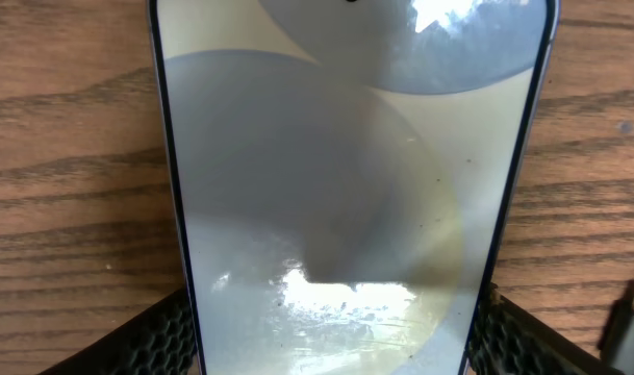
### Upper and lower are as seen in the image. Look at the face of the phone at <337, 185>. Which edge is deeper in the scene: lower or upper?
Lower

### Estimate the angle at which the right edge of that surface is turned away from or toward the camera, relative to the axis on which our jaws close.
0 degrees

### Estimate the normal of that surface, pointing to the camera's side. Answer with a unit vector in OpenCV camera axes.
[-0.03, 0.38, -0.93]

